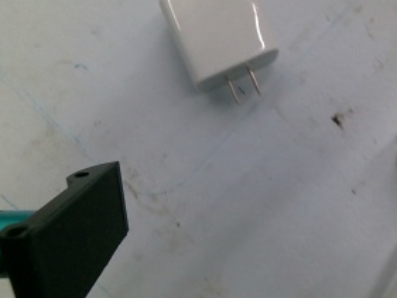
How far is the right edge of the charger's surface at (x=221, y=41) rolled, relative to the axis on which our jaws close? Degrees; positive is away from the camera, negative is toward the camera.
0
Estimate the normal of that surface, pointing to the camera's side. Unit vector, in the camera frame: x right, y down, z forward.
(-0.14, 0.05, -0.99)
